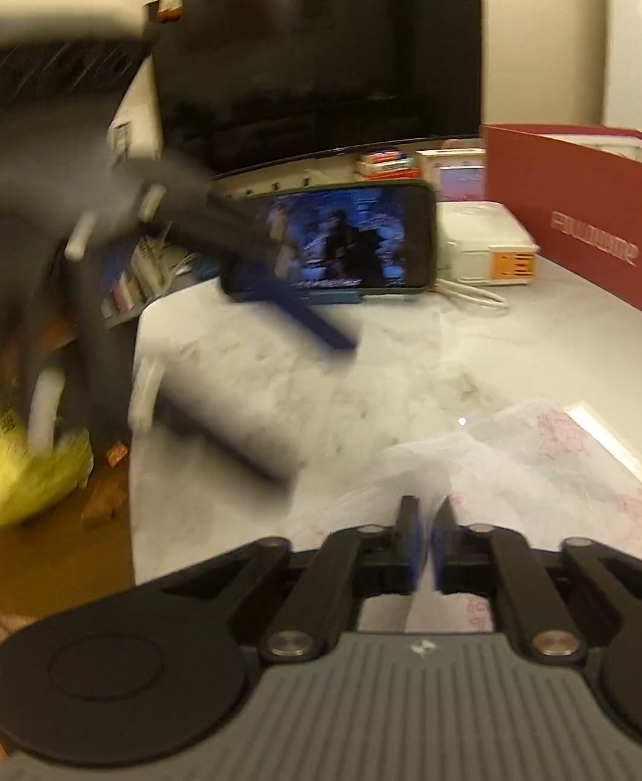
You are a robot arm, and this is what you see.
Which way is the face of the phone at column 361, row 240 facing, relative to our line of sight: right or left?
left
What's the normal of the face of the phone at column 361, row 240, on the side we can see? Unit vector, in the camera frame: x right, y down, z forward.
[-0.35, 0.29, -0.89]
